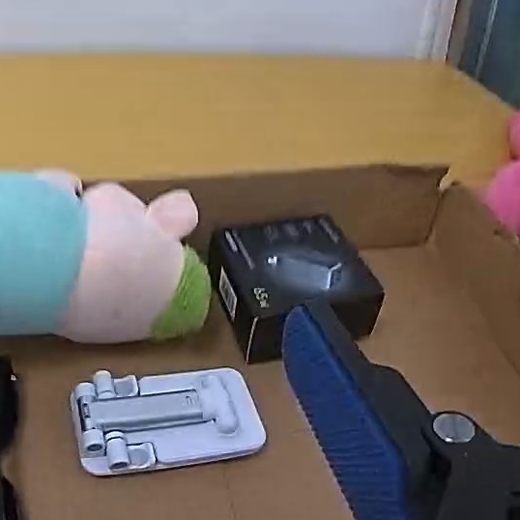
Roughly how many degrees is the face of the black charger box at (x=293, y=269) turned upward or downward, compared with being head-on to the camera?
50° up
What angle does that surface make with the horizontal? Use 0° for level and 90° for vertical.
5°
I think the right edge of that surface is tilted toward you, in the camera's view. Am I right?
no
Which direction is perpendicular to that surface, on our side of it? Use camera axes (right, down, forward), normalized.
[0.12, -0.77, -0.63]
